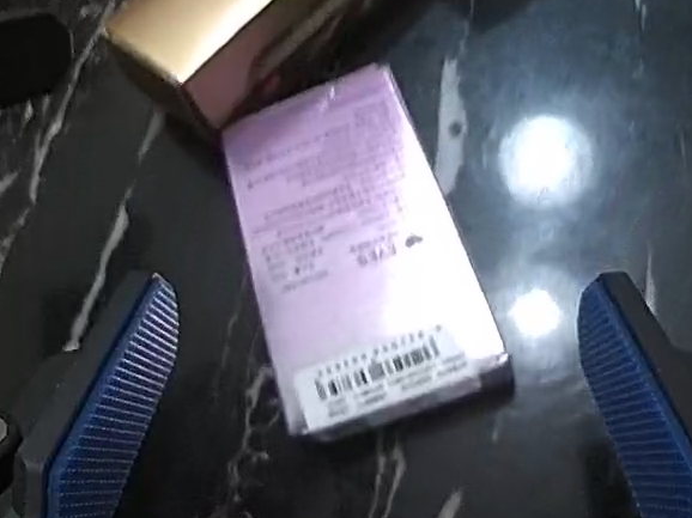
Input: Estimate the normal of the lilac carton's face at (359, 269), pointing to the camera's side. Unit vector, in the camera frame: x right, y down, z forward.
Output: x=-0.27, y=-0.42, z=-0.87
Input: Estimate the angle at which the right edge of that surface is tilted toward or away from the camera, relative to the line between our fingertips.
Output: 14° toward.
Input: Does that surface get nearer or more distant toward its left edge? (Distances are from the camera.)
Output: More distant.
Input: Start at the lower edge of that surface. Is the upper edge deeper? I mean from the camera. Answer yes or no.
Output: Yes.
